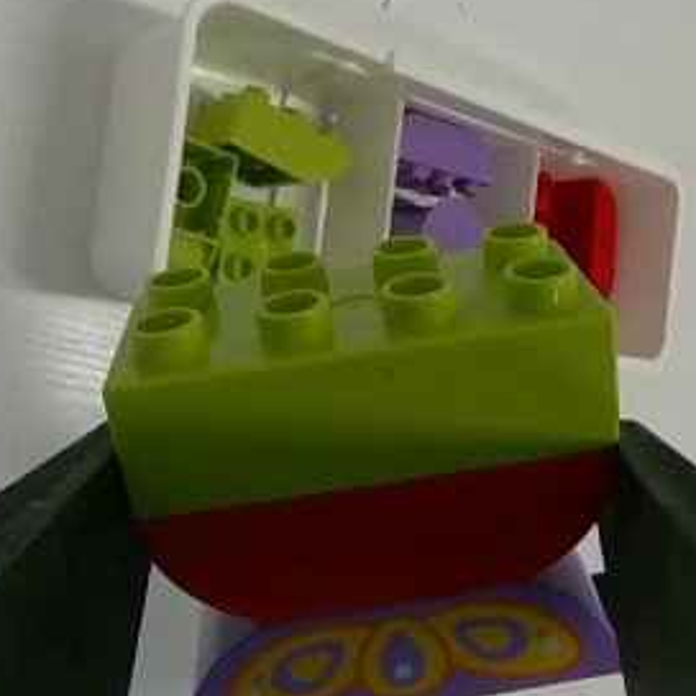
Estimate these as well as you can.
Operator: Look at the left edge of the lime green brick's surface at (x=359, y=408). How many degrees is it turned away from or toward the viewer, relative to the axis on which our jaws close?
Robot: 7° toward.
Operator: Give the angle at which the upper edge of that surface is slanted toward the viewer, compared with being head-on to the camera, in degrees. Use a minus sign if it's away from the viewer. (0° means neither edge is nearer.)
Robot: 29
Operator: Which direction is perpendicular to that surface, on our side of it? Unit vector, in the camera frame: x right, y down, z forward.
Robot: x=0.05, y=0.43, z=-0.90
